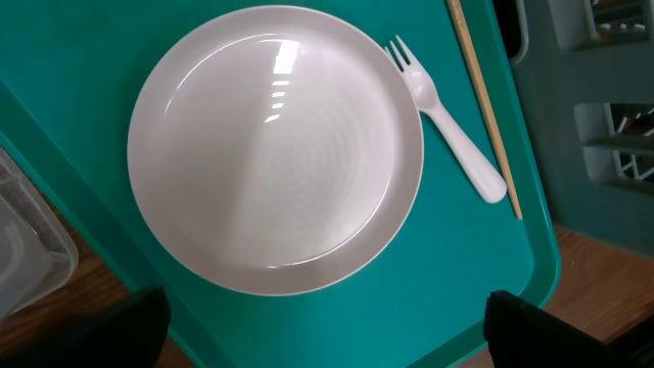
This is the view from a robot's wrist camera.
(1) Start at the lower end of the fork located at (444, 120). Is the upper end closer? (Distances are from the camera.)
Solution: Yes.
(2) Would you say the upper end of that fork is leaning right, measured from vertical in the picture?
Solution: No.
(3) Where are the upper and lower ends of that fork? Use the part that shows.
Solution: (390, 41) and (499, 200)
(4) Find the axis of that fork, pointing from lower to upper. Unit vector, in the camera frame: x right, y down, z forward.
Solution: x=-0.64, y=-0.69, z=-0.34
